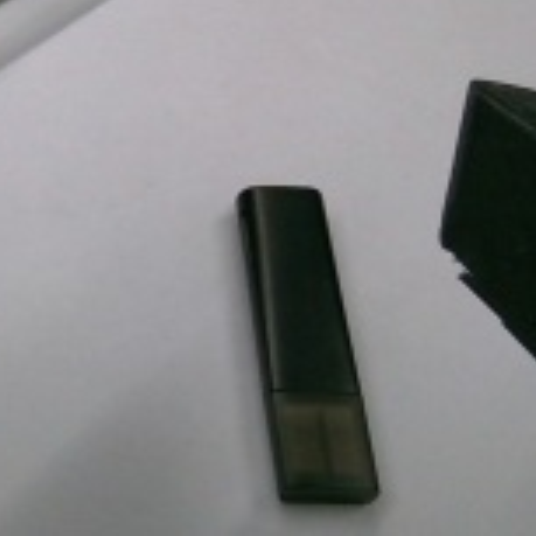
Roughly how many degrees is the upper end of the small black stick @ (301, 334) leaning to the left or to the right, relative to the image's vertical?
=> left by 9 deg
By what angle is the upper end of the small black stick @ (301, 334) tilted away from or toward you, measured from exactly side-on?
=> away by 26 deg
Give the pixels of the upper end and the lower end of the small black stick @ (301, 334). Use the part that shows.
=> (277, 183) and (328, 504)
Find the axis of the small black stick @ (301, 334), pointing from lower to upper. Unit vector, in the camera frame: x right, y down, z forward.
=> [-0.10, -0.86, 0.50]
